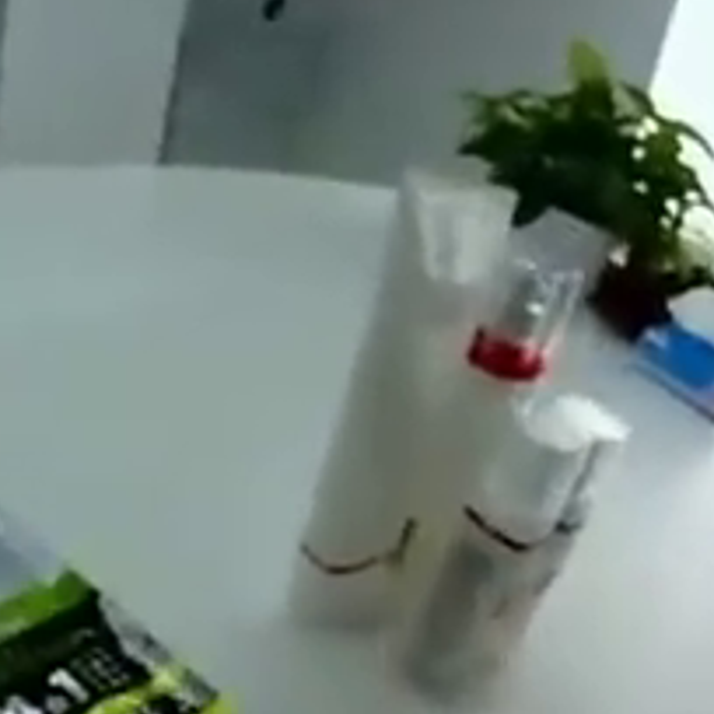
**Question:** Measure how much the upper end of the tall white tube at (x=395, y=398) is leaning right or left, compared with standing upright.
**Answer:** Left by 2 degrees.

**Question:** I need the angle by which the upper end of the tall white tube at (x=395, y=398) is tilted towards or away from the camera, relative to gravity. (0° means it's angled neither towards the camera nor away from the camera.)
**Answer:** 0 degrees.

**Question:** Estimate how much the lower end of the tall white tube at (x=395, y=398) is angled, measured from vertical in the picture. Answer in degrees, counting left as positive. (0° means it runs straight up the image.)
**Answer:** 16

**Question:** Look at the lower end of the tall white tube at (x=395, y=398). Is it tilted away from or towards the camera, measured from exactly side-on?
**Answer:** Away.

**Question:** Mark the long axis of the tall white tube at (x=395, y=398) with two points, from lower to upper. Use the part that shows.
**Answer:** (x=324, y=625) and (x=456, y=173)

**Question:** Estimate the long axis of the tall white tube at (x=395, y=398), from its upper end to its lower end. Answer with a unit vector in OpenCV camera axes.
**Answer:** (-0.24, 0.91, 0.35)

